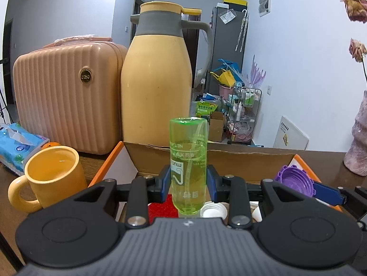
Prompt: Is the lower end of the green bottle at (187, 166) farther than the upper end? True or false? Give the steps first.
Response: Ends: lower (188, 214); upper (186, 117)
Axis, upper to lower (right, down, forward): (0.02, 0.98, 0.20)
Result: True.

